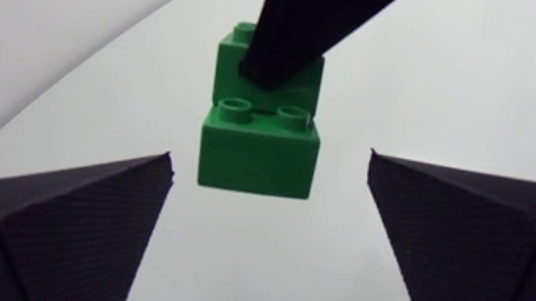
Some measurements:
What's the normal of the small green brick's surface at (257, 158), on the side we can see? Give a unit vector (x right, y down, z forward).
[-0.04, 0.44, -0.90]
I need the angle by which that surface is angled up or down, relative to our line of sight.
Down by 27°.
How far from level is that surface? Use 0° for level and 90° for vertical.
64°.
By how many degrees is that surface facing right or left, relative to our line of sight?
Left by 5°.
